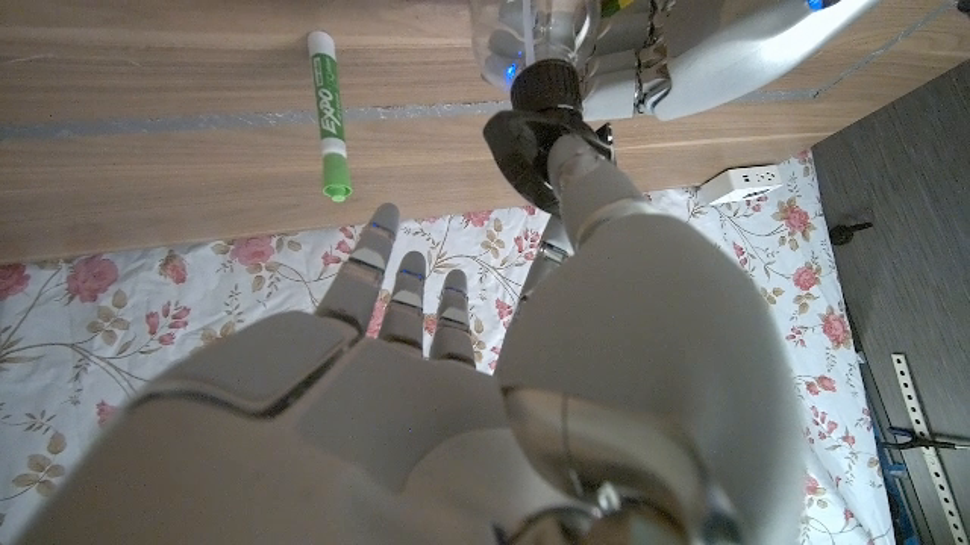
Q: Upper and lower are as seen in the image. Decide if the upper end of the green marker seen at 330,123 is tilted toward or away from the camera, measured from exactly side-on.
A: Away.
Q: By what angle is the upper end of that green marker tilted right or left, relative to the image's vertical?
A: Left by 6°.
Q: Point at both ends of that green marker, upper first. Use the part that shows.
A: 320,31 and 338,202
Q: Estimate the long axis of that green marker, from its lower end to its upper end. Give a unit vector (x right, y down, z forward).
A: (-0.18, -0.96, 0.22)
